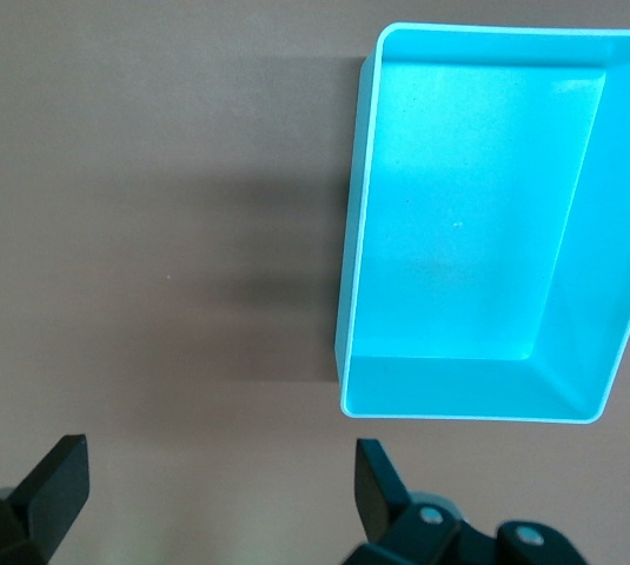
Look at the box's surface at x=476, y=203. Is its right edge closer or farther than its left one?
farther
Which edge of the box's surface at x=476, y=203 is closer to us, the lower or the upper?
upper
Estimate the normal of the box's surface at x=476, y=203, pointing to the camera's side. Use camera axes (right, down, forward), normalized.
[0.10, 0.32, -0.94]
